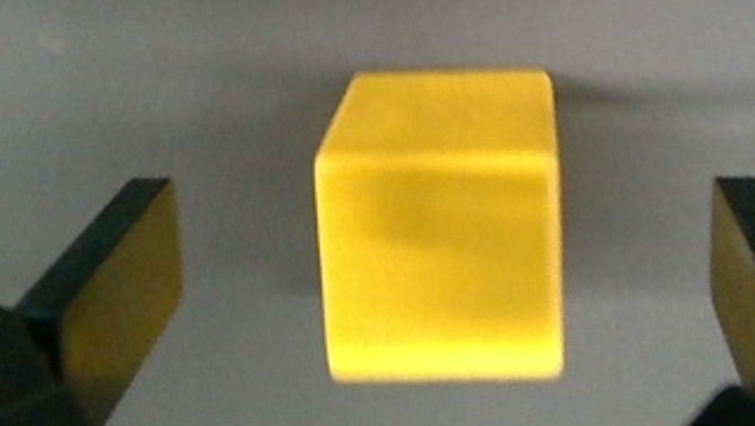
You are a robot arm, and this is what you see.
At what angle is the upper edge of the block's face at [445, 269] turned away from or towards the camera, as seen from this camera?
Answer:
towards the camera by 27°
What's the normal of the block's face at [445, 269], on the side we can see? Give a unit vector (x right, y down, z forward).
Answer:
(-0.12, 0.41, -0.91)
